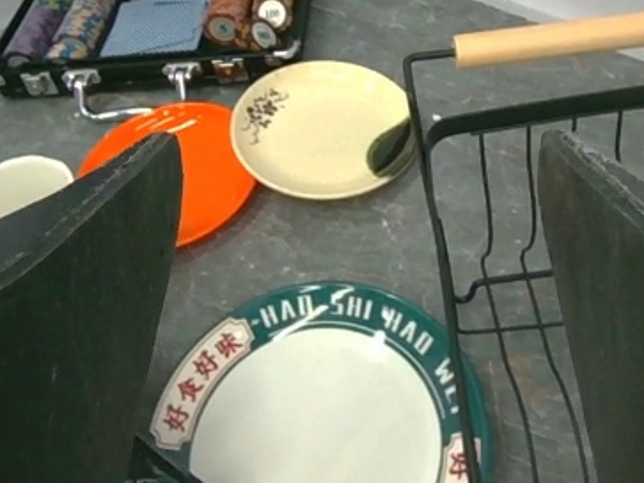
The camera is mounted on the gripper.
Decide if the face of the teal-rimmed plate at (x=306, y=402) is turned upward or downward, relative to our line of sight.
Up.

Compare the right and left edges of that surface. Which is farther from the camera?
Left.

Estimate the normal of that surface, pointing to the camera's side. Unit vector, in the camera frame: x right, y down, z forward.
x=-0.17, y=-0.52, z=-0.84

